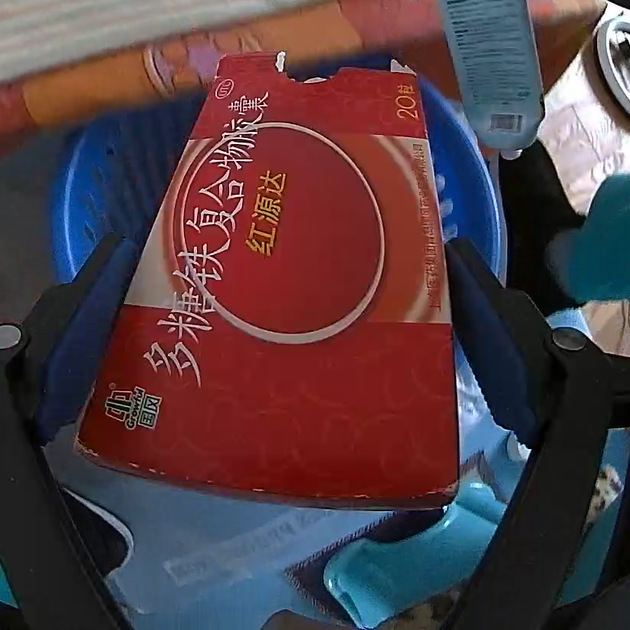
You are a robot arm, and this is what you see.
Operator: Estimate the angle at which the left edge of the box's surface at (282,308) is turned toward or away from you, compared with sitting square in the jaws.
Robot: Away by 5 deg.
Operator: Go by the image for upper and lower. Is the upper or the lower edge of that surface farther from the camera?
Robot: Upper.
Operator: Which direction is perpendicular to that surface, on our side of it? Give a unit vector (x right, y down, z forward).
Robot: x=-0.01, y=-0.42, z=-0.91
